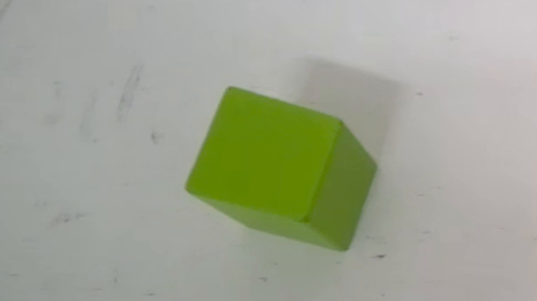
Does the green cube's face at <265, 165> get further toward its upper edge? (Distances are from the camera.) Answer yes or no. Yes
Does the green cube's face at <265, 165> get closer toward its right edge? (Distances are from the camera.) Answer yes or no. Yes
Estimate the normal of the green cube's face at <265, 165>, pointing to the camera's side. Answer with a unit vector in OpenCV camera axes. (-0.40, -0.35, -0.85)
